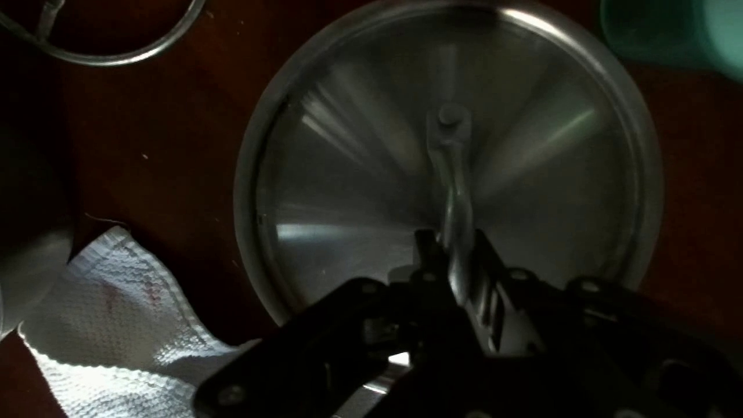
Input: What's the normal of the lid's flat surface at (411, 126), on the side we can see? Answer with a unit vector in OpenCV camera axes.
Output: x=-0.04, y=0.20, z=-0.98
